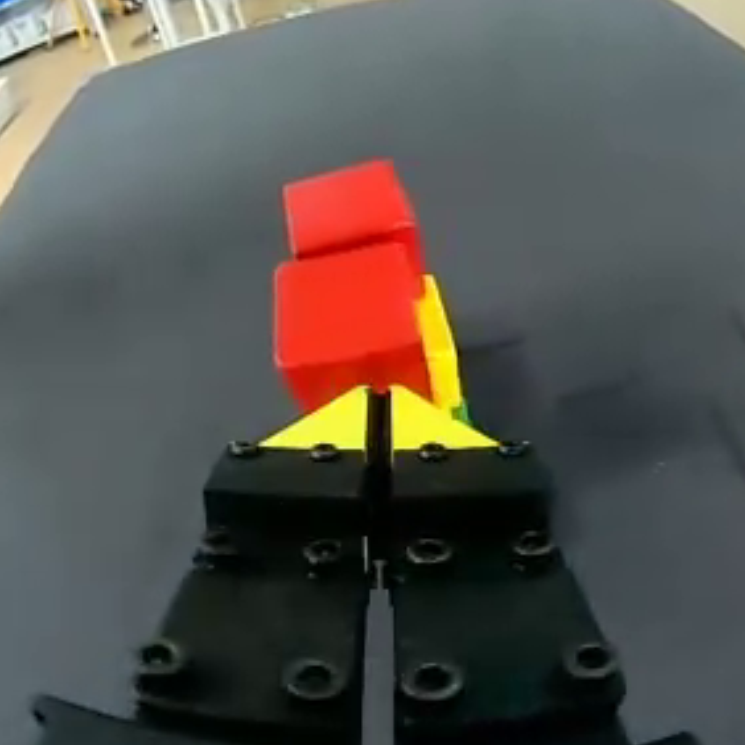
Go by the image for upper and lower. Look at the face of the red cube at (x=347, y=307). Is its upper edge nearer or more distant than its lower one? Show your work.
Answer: Normal (right, down, forward): [-0.17, -0.59, -0.79]
Result: More distant.
